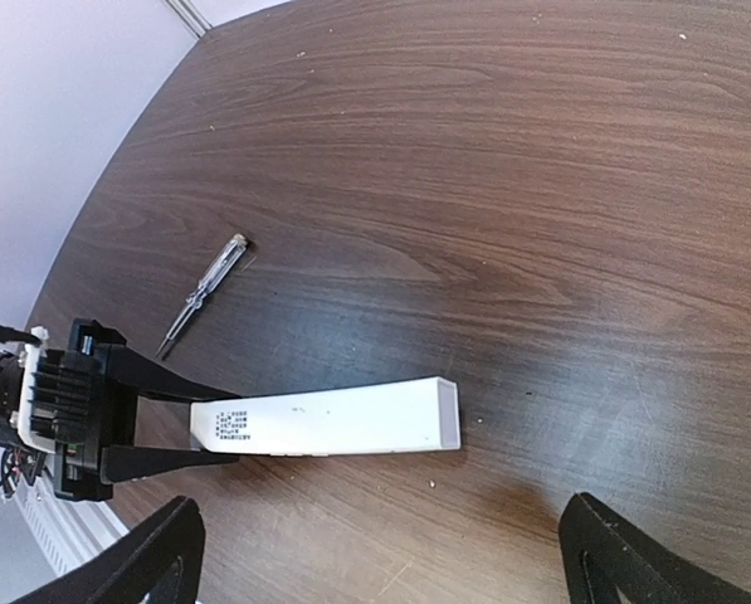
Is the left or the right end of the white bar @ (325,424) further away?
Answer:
left
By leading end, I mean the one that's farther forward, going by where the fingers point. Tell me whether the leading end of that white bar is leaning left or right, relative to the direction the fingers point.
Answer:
left
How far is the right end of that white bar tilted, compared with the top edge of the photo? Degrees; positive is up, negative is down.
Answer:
3
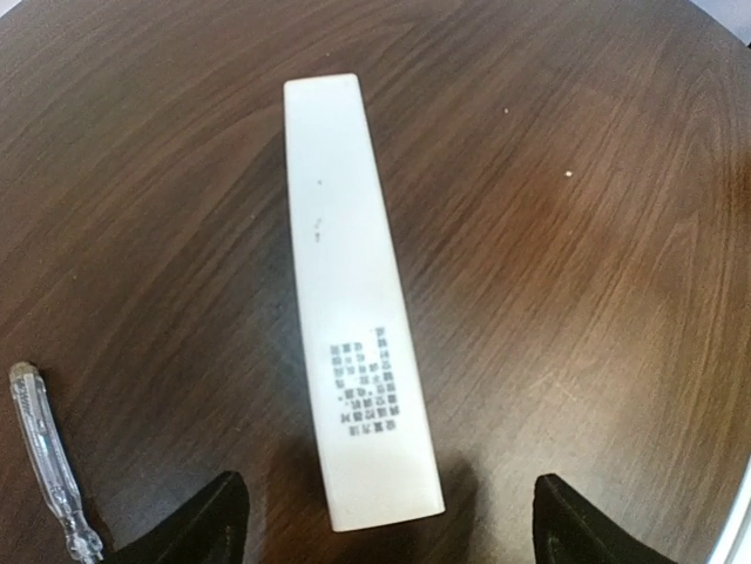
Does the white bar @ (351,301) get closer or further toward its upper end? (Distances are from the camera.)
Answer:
further
